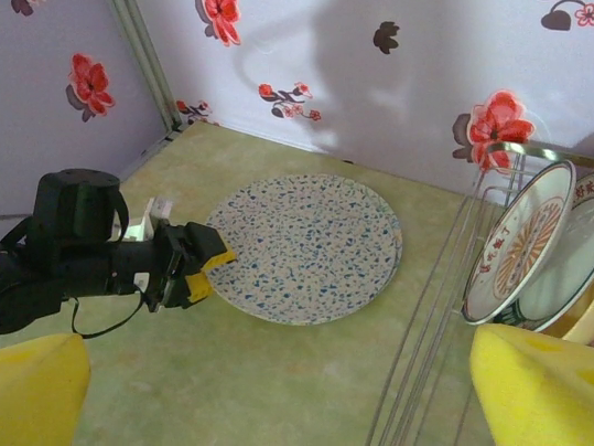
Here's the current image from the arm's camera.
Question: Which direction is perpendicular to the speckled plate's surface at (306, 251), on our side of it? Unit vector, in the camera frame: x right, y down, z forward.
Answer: (-0.12, -0.66, -0.74)

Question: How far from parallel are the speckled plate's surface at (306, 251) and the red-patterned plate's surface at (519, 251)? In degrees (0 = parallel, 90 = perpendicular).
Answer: 70 degrees.

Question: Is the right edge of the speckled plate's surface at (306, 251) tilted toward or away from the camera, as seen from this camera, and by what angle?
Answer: Toward the camera by 8 degrees.

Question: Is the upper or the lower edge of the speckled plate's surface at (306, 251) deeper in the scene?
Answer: The upper edge.

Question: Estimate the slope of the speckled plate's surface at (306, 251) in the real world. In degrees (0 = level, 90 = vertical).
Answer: 1 degree.

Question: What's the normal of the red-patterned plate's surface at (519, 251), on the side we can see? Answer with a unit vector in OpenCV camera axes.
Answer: (-0.85, -0.50, 0.13)

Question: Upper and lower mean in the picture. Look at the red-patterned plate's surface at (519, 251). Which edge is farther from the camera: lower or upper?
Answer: The upper edge.

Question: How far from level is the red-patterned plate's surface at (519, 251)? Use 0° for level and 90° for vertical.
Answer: 70 degrees.

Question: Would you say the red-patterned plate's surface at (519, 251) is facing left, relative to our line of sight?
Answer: Yes.

